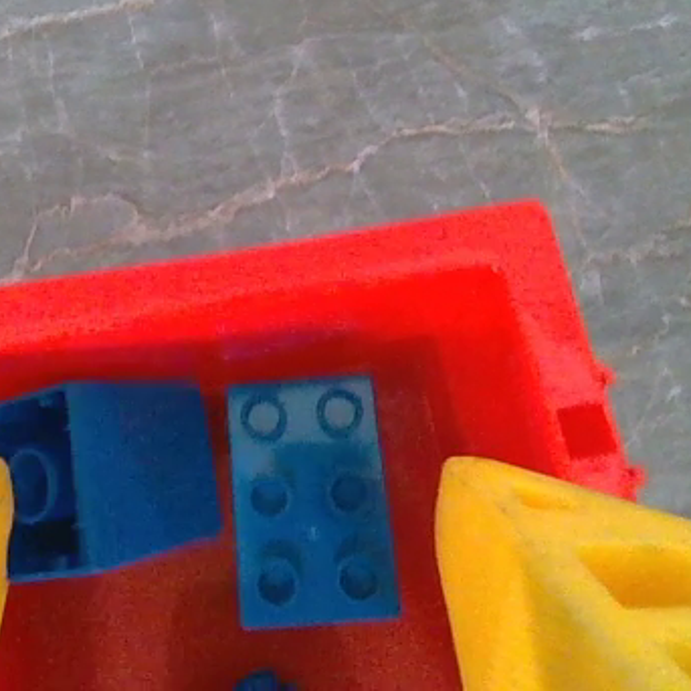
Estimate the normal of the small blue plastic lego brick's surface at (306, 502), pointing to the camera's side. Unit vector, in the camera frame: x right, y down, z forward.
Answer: (0.08, -0.14, -0.99)
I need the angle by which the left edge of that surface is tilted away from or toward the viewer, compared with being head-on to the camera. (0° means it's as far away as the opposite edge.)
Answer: toward by 2 degrees
